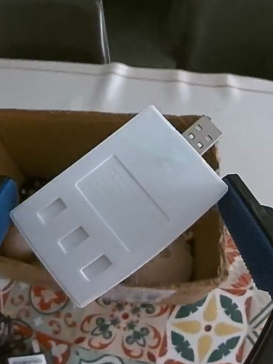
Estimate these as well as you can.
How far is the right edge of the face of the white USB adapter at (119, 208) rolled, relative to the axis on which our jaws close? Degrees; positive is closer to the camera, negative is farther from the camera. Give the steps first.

Normal (right, down, forward): x=0.00, y=-0.14, z=-0.99
Line between the fingertips: x=1.00, y=-0.01, z=0.07
Result: 4

